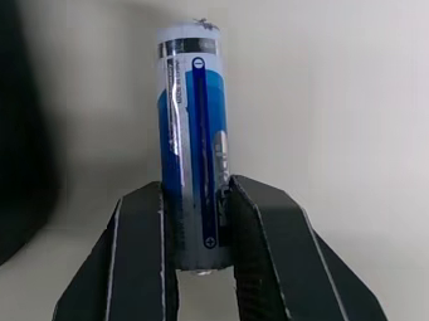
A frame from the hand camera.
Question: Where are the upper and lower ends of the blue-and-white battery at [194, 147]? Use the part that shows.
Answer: [190, 21] and [197, 271]

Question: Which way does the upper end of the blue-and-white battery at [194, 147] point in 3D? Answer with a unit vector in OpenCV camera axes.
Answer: [-0.04, -0.99, 0.13]

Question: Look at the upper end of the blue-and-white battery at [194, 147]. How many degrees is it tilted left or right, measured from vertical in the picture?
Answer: 2° left

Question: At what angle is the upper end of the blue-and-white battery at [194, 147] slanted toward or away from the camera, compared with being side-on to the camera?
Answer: 10° away from the camera

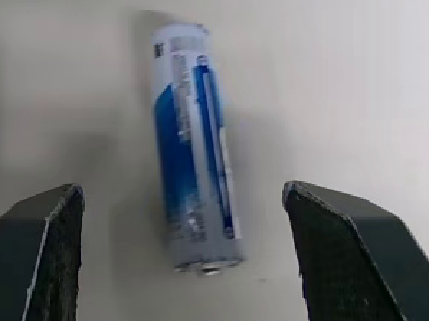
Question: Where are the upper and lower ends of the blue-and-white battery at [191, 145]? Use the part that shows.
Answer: [174, 18] and [208, 271]

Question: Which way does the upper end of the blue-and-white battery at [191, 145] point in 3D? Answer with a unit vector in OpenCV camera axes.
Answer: [-0.14, -0.94, 0.31]

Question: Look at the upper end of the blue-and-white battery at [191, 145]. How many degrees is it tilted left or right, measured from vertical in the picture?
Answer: 8° left

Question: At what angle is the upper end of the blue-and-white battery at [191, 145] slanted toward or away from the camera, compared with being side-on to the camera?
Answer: 21° away from the camera

